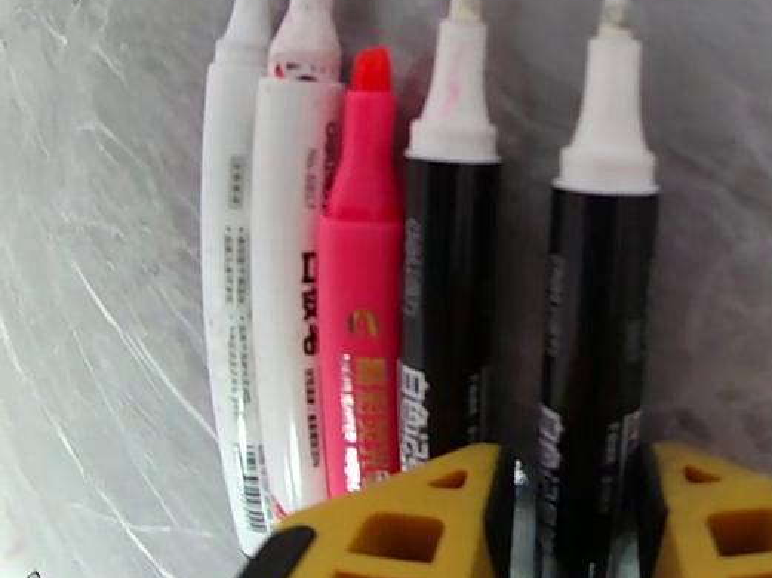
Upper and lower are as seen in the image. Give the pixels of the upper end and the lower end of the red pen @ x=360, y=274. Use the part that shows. x=378, y=47 and x=363, y=497
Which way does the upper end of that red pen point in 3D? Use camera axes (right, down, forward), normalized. x=0.05, y=-0.96, z=-0.26
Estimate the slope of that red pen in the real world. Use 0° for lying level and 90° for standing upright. 3 deg
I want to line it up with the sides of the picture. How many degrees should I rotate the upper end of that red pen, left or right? Turn it 2 deg left
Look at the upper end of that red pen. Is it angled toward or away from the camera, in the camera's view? Toward
